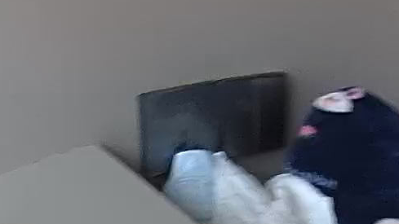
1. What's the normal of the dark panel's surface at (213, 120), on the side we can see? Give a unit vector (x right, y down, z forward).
[0.54, 0.24, -0.80]
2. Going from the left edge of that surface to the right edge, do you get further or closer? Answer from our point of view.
Further
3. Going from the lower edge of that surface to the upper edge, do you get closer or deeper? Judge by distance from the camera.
Closer
